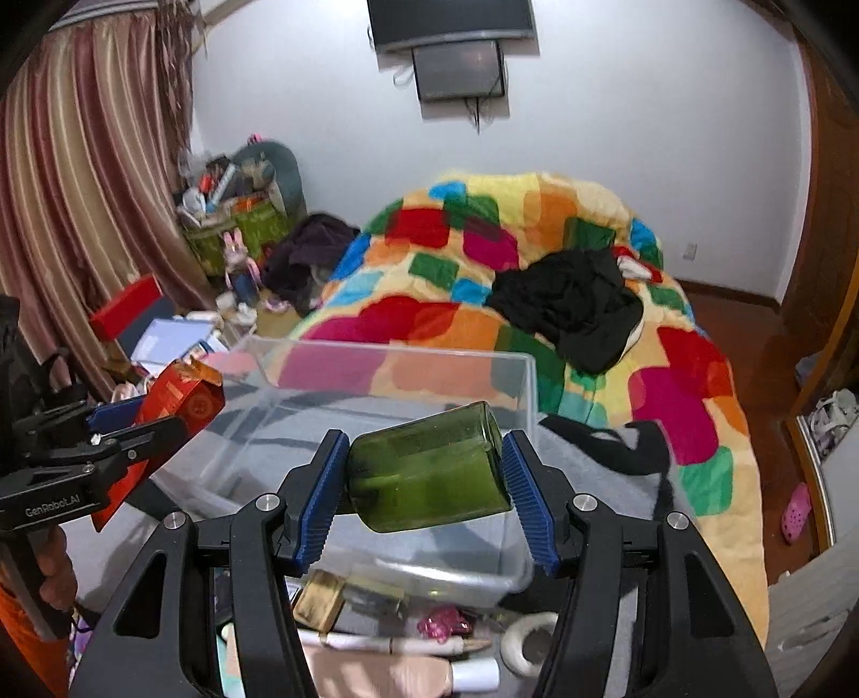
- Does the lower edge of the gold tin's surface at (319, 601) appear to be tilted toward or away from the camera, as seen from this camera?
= toward
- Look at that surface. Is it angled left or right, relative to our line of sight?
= left
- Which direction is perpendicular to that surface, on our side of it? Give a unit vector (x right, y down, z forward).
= (-0.09, -0.84, -0.54)
